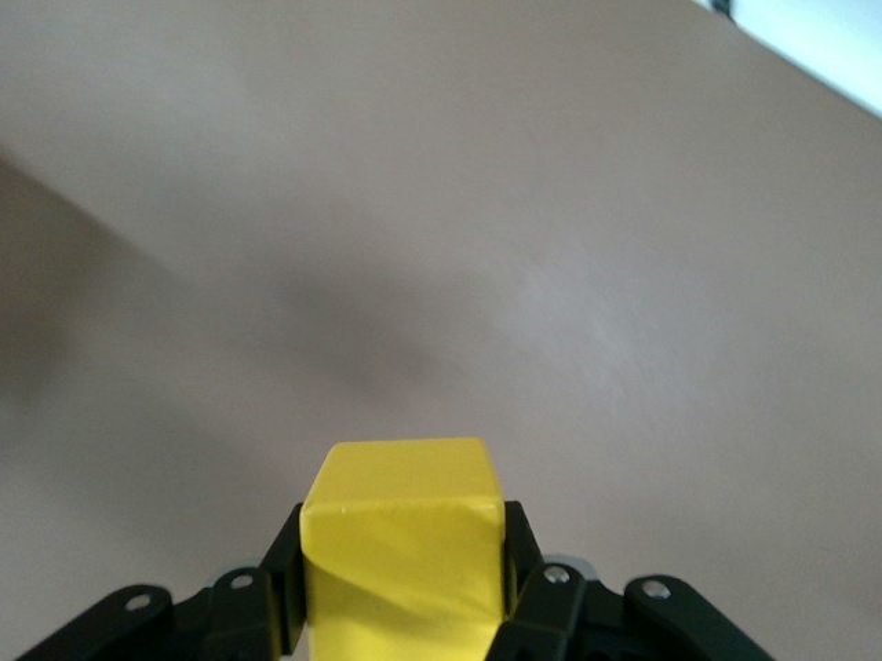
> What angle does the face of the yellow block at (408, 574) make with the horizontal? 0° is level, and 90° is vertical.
3°
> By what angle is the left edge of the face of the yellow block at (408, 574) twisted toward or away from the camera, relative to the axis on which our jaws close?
0°
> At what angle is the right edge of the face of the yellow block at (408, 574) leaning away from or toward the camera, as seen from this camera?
Toward the camera by 4°
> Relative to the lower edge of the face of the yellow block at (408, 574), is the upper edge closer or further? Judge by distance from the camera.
Closer
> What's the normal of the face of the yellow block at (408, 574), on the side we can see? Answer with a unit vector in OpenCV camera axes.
x=0.00, y=0.09, z=-1.00
